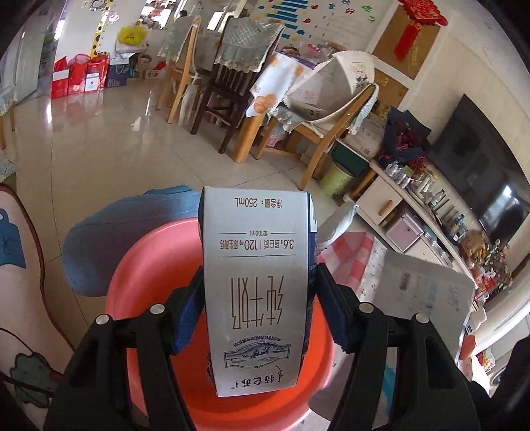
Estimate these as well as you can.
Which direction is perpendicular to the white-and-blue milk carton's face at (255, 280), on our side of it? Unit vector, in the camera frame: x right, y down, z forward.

x=0.20, y=-0.08, z=-0.98

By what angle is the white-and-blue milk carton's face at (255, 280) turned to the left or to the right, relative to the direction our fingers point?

11° right

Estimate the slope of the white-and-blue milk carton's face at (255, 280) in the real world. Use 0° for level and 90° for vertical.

41°

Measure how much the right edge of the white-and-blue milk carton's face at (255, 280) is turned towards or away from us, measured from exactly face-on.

10° away

